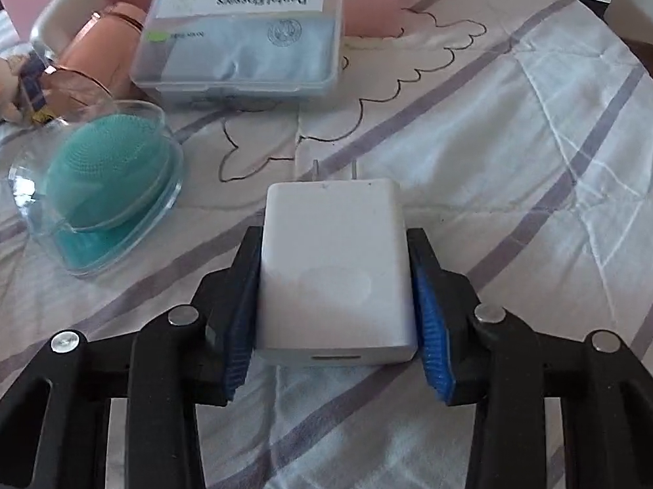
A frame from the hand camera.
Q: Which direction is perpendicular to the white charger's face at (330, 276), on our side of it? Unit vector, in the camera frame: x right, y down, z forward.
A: x=-0.09, y=-0.48, z=-0.87
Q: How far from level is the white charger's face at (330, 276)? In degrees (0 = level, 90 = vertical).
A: 2 deg
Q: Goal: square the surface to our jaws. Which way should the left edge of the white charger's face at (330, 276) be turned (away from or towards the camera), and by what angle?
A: turn it towards the camera by 5 deg
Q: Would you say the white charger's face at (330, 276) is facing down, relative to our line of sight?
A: no
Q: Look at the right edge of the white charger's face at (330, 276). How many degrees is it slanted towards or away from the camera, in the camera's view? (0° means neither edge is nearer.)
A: towards the camera by 5 deg
